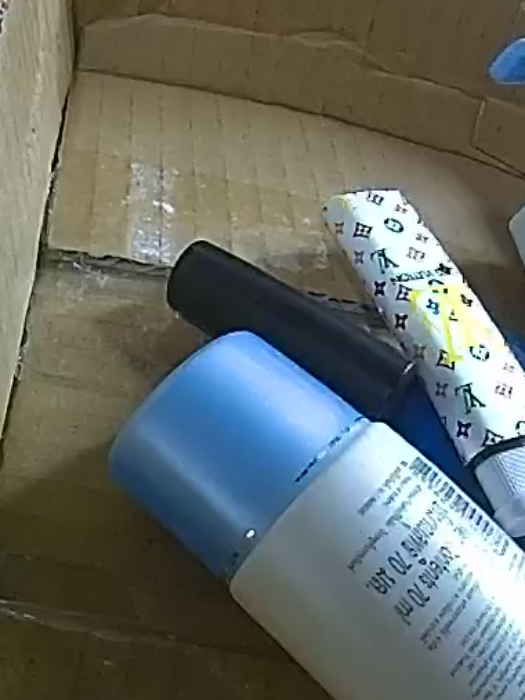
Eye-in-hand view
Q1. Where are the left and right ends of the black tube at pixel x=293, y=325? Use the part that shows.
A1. x=175, y=263 and x=408, y=393

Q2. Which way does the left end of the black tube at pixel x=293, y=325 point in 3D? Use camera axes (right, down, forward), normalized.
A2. [-0.83, -0.45, 0.32]

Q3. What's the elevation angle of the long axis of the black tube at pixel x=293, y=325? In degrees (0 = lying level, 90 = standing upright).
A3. 11 degrees

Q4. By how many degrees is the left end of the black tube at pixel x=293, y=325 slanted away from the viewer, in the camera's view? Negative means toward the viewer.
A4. 18

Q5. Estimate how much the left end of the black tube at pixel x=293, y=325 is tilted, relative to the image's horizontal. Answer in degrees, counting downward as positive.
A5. -29

